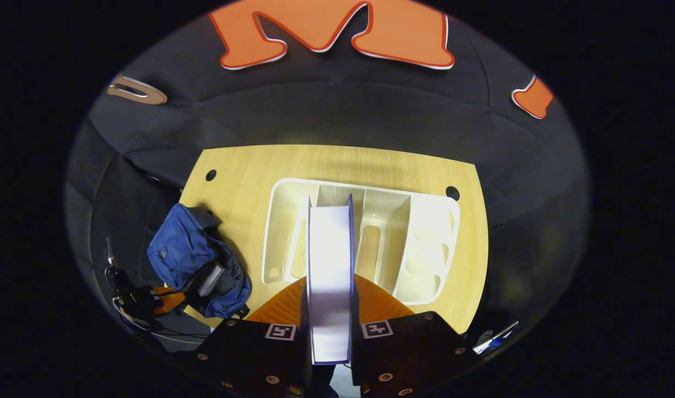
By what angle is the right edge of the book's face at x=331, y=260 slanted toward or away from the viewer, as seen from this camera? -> away by 1°
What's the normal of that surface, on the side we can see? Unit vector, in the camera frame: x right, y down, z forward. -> x=0.05, y=-0.29, z=-0.95
